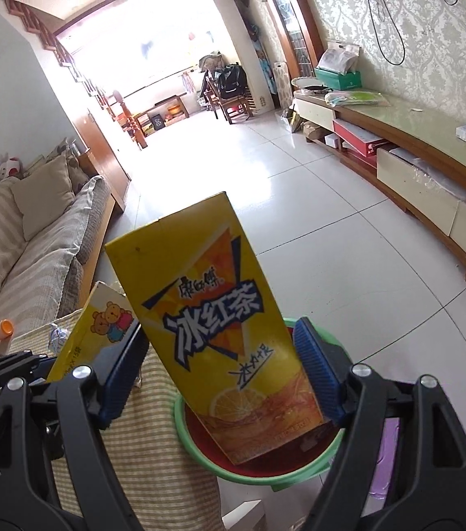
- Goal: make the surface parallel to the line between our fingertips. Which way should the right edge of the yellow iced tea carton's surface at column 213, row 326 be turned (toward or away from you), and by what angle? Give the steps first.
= Normal (right, down, forward): x=0.19, y=0.03, z=-0.98
Line between the fingertips: x=1.00, y=0.00, z=0.05
Result: turn it toward me by 8°
